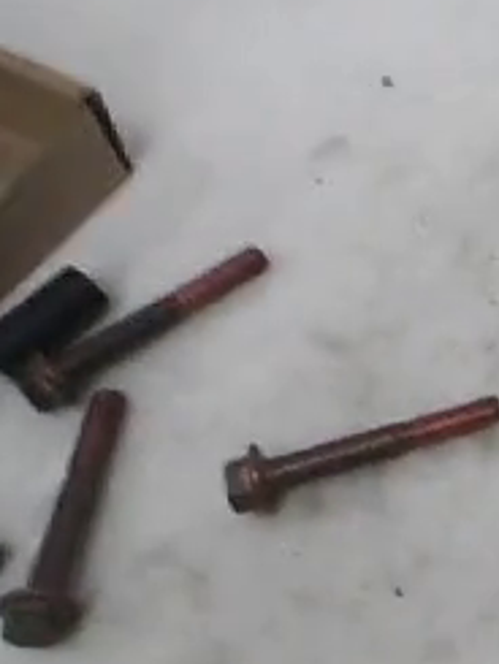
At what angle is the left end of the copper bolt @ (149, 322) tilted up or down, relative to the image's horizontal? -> down by 31°
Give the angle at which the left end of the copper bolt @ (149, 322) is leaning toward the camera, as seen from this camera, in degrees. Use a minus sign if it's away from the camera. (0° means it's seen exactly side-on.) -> 5
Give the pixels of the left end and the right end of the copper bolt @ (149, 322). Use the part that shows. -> (26, 396) and (264, 254)
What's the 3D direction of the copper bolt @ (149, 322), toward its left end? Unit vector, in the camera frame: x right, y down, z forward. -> (-0.83, 0.55, -0.13)
